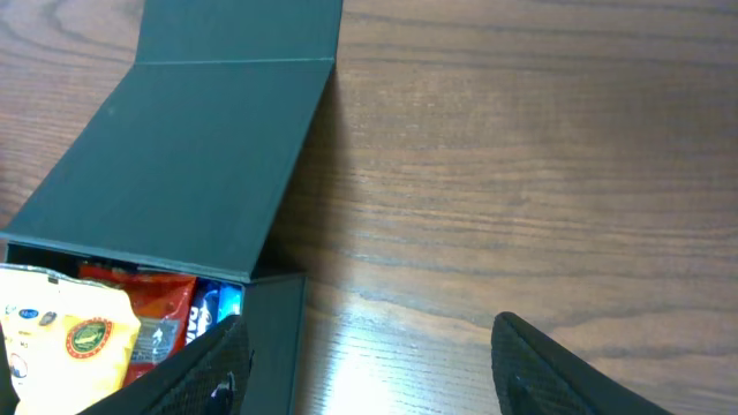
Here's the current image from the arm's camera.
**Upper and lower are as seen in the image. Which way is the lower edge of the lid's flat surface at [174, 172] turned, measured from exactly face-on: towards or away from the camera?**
towards

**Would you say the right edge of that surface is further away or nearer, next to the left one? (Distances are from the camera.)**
nearer

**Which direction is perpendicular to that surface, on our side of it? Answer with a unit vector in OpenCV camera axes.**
(-0.19, -0.51, -0.84)

